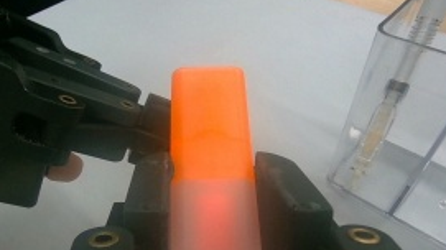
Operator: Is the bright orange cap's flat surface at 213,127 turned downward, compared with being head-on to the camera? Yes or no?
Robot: no
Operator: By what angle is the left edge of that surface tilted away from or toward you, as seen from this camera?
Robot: toward me by 4 degrees
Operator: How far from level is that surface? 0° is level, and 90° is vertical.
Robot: 18 degrees
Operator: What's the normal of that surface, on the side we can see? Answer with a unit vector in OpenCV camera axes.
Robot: x=0.09, y=-0.50, z=-0.86
